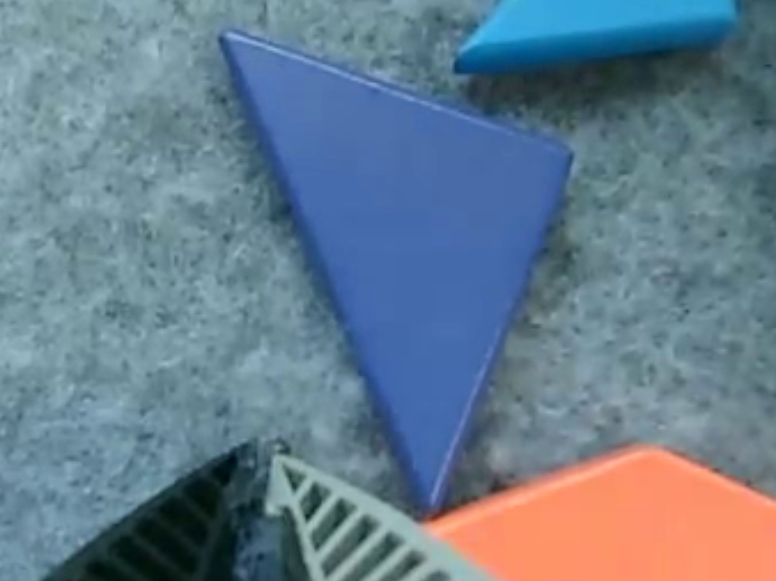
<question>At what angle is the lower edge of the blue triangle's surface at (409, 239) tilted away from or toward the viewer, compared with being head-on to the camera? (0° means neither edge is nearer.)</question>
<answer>Toward the viewer by 8 deg</answer>
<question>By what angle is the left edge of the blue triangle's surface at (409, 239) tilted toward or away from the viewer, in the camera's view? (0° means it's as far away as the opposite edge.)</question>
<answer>Away from the viewer by 1 deg</answer>
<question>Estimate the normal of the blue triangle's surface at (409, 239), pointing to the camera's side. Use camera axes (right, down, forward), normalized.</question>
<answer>[-0.03, -0.09, -1.00]</answer>
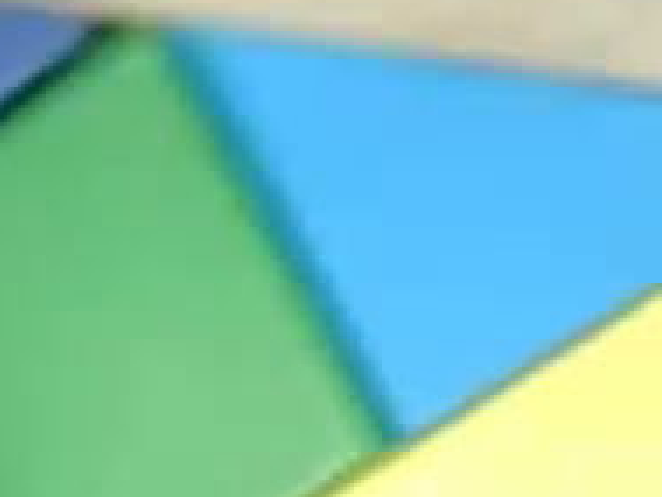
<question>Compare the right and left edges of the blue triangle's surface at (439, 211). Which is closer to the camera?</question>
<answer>The left edge</answer>
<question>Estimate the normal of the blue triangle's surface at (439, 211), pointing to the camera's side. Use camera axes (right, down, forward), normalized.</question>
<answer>[0.44, 0.28, -0.85]</answer>
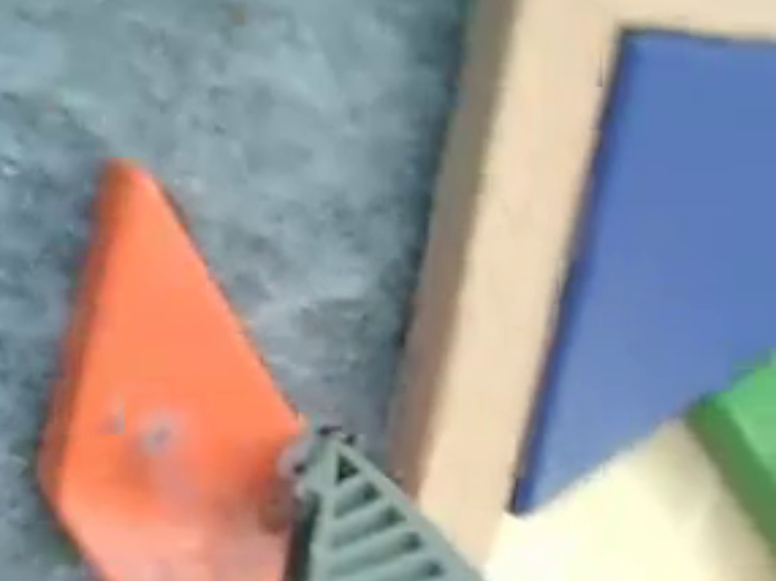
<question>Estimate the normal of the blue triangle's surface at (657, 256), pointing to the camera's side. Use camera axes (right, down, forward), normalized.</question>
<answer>[0.38, 0.24, -0.89]</answer>
